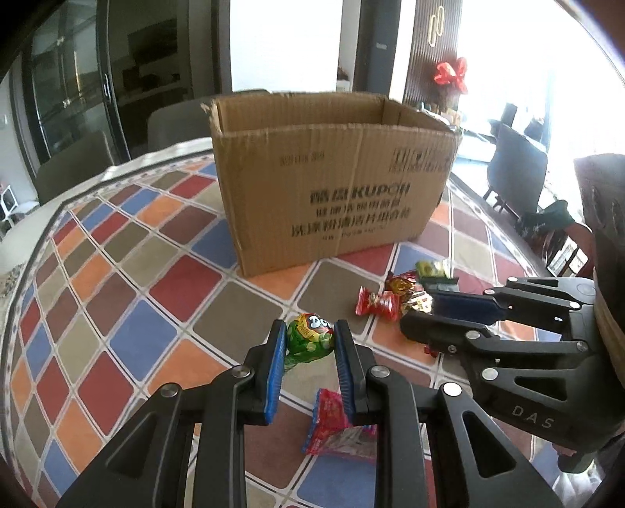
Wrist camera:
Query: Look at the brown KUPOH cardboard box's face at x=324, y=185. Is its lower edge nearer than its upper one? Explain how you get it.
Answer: Normal (right, down, forward): x=0.32, y=0.73, z=-0.60
Result: no
